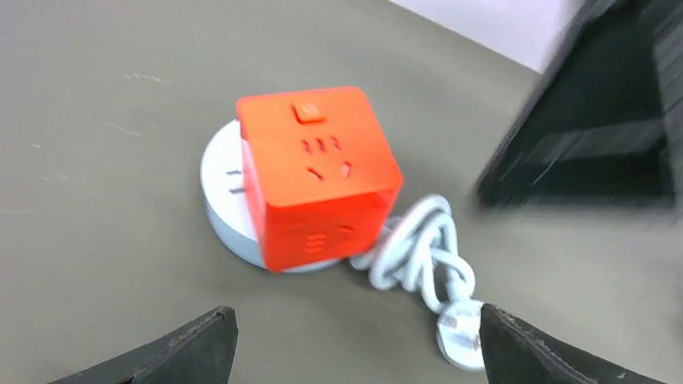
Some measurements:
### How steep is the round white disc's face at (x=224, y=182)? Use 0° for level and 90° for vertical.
3 degrees

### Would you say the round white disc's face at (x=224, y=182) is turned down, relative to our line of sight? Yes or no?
no

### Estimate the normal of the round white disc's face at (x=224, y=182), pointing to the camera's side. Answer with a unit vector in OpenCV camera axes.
[0.12, -0.56, -0.82]

